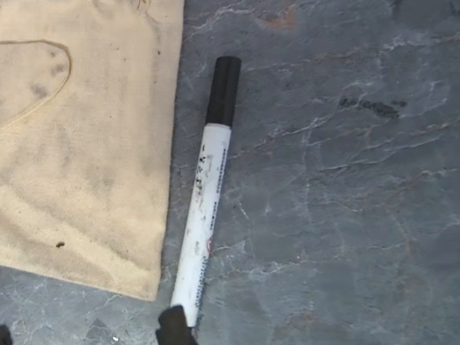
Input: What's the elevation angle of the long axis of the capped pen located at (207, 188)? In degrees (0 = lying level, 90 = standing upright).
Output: 0 deg
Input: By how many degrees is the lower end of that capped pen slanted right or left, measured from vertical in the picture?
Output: 10 deg left
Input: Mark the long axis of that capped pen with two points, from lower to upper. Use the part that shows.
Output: (183, 325) and (230, 56)
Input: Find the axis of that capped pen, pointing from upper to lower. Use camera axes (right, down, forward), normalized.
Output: [-0.18, 0.98, -0.02]
